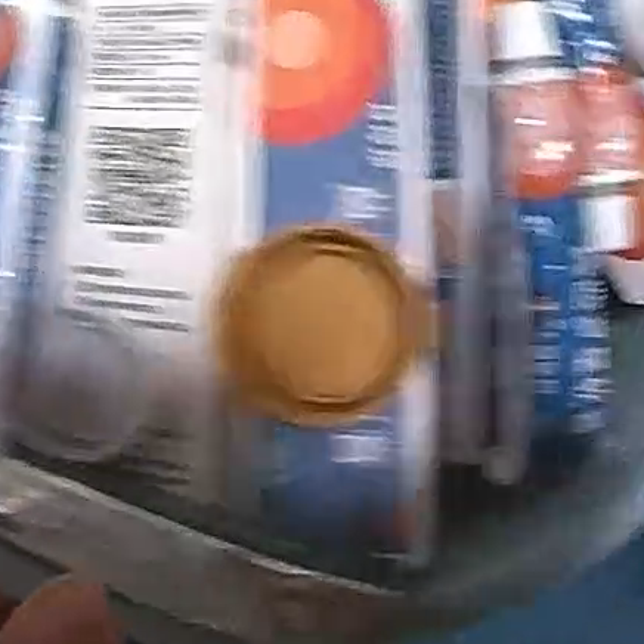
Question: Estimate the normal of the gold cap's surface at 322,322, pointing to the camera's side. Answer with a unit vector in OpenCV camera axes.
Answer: (-0.06, 0.01, -1.00)

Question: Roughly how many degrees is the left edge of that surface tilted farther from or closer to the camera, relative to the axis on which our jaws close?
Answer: 5 deg farther

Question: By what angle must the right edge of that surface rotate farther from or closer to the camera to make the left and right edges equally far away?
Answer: turn it 4 deg farther from the camera

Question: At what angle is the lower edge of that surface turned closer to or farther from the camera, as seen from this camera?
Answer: 1 deg farther

